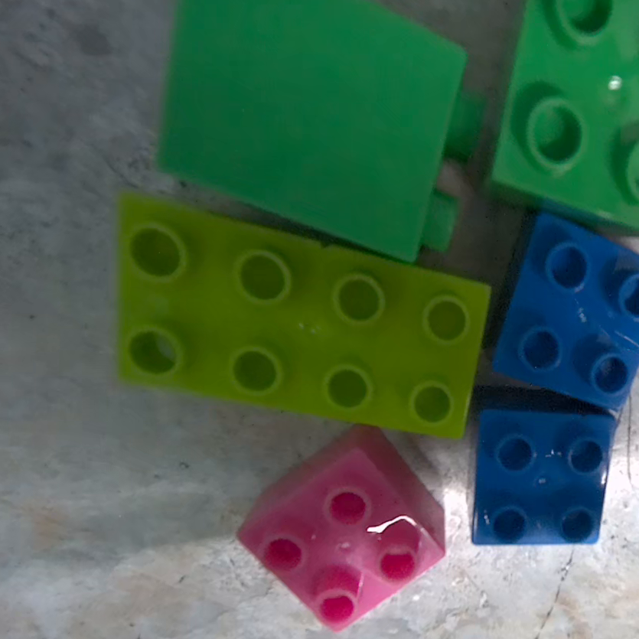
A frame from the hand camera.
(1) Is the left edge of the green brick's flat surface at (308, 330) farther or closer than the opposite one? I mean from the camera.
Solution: Farther.
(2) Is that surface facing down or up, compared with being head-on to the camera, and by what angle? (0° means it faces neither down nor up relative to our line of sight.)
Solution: Down by 9°.
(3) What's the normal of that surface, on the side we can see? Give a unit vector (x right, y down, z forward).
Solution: (-0.20, 0.13, -0.97)
